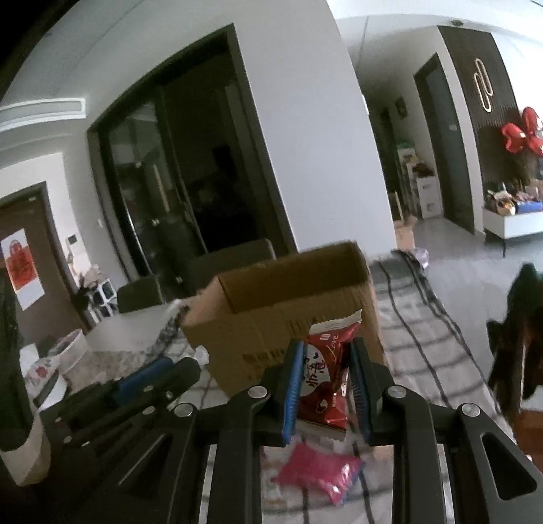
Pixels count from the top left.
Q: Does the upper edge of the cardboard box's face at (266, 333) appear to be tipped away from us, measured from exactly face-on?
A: No
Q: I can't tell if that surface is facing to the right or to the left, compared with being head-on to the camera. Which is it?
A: Left
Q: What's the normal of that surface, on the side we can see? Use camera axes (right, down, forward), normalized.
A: [-0.18, 0.39, -0.90]
